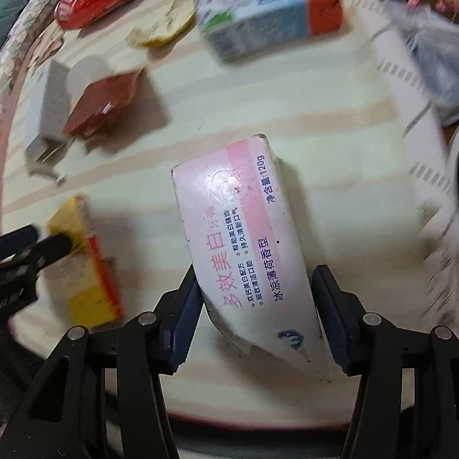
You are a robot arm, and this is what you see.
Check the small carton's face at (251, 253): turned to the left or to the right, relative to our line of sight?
Left.

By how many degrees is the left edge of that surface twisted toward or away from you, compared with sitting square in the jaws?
10° away.

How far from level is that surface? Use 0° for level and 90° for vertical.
4°.

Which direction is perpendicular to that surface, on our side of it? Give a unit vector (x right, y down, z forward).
x=-0.28, y=0.05, z=-0.96

